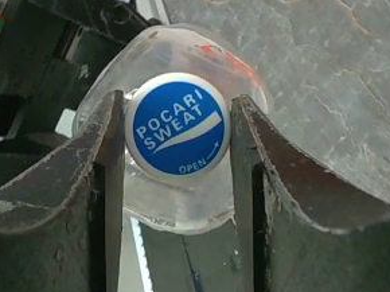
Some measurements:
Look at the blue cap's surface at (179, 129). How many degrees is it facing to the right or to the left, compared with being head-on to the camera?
0°
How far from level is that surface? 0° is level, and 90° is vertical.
52°
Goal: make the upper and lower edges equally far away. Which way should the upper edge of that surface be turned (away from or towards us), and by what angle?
turn it 4° away from us
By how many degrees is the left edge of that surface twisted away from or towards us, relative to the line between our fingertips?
1° towards
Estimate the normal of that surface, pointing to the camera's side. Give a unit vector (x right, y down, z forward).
x=0.04, y=0.11, z=-0.99
